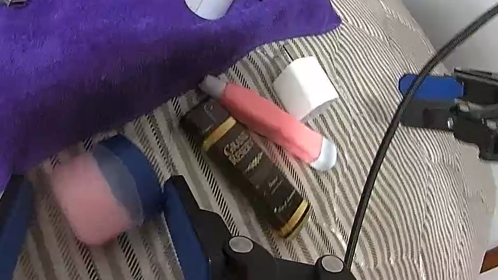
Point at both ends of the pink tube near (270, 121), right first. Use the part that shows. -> (334, 165) and (203, 80)
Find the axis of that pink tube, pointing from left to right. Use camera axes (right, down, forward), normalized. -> (0.82, 0.50, 0.28)
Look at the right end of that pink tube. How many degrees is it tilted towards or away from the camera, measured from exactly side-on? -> 19° away from the camera
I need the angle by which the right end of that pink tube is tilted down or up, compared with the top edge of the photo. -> 33° down
